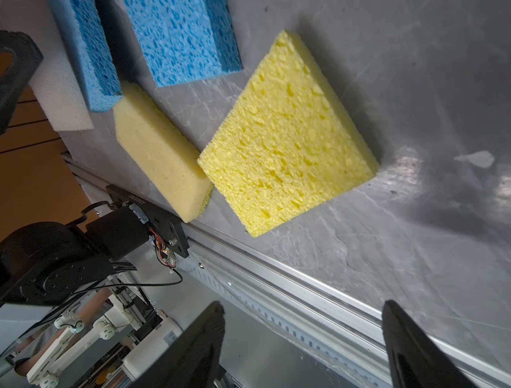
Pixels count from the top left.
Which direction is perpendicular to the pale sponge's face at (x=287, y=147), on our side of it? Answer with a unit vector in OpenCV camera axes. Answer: [-0.65, 0.47, -0.60]
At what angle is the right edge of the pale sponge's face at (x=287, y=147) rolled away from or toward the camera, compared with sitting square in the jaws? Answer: toward the camera by 31°
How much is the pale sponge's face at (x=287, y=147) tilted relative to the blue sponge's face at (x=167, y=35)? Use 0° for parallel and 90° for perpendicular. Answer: 1°
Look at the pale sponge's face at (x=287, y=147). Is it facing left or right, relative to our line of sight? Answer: left
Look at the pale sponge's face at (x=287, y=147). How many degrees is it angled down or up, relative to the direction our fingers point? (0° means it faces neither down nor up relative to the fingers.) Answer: down by 5°
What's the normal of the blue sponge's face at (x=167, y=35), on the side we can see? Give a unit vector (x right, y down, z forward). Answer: [-0.65, 0.47, -0.59]
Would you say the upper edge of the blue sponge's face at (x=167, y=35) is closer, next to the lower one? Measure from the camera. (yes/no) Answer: yes
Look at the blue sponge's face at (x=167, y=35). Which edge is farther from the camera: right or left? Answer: the left edge
